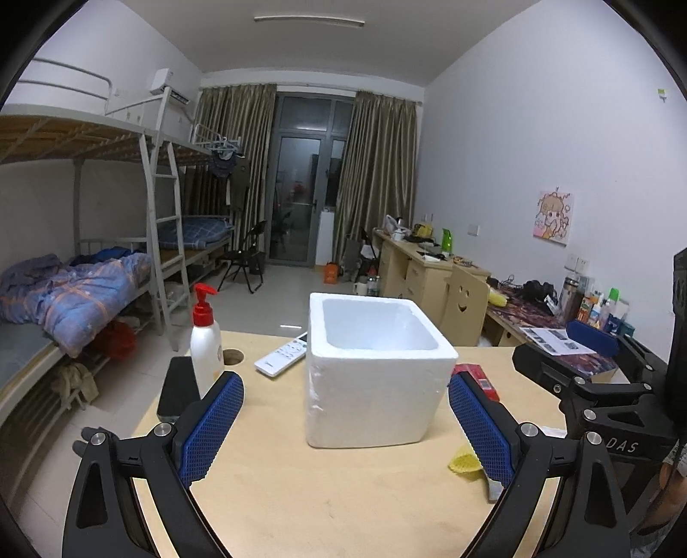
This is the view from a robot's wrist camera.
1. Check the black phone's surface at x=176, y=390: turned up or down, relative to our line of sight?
up
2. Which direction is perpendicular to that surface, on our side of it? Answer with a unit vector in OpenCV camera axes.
(0.13, -0.95, -0.28)
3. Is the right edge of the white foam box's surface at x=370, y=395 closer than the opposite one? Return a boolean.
false
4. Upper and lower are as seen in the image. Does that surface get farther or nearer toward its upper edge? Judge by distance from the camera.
nearer
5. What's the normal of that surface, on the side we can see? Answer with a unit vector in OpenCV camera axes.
(0.12, 0.30, -0.95)
